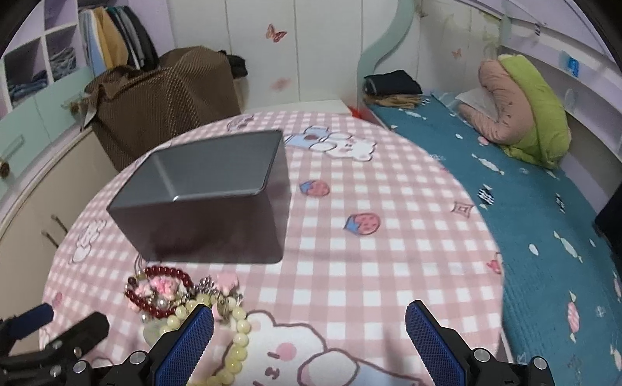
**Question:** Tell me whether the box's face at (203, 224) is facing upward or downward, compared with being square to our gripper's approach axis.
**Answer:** down

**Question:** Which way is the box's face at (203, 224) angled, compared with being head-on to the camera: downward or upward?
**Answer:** down

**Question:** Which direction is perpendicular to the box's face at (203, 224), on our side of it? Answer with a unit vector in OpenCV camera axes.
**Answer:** x=-0.03, y=0.58, z=-0.82

